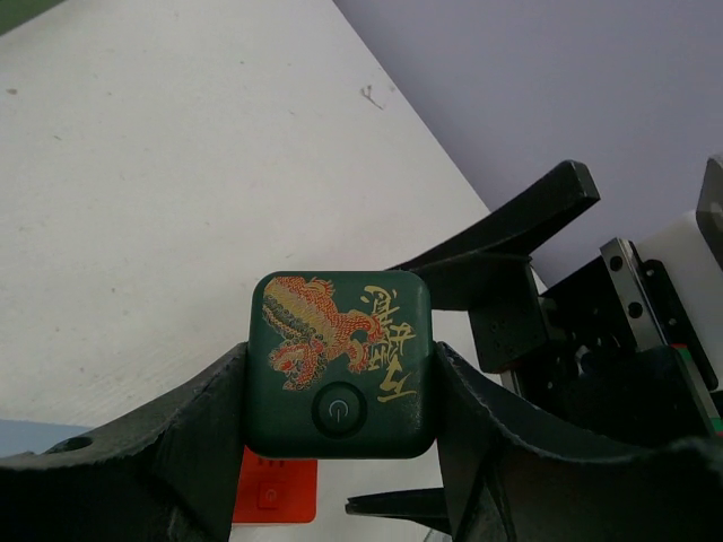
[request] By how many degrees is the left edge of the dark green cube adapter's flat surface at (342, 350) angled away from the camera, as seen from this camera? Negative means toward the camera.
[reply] 2
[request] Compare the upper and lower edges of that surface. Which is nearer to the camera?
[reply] Lower.
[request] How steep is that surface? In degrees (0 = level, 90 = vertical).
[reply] 37°.
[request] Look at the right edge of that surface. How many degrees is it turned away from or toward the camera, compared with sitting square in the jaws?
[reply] 0°.
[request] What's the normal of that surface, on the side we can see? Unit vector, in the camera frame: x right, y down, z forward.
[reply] (0.00, -0.32, -0.95)
